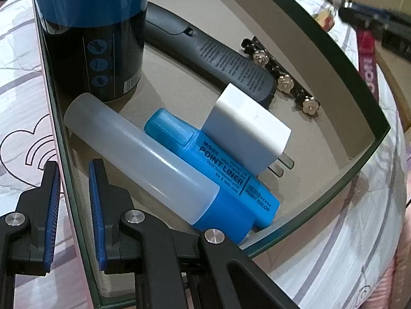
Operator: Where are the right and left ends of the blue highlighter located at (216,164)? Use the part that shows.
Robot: (277,212) and (150,116)
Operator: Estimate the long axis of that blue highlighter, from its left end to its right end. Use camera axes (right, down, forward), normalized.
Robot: [0.81, 0.58, 0.08]
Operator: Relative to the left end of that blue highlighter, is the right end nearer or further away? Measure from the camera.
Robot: Further away.
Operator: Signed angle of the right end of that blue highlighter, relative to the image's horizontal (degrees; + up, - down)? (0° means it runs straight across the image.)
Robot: -37
